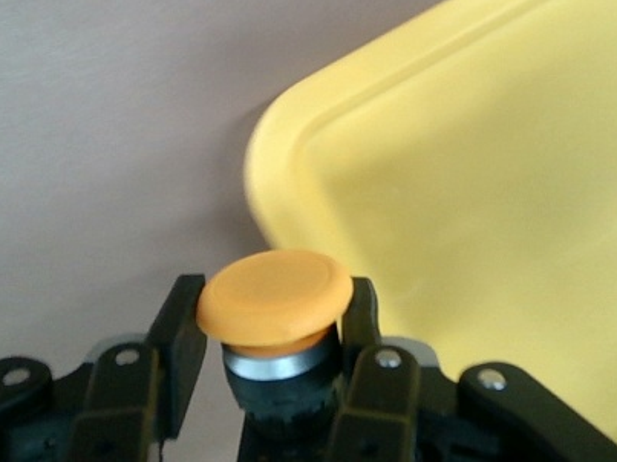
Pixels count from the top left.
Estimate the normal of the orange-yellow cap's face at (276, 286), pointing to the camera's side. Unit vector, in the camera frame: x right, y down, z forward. [-0.08, -0.88, -0.47]
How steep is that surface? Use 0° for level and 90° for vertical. 81°
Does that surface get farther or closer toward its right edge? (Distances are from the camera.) closer
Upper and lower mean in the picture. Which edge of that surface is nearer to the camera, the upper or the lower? lower
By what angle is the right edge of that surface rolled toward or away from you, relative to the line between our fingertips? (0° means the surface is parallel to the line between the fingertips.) toward by 4°
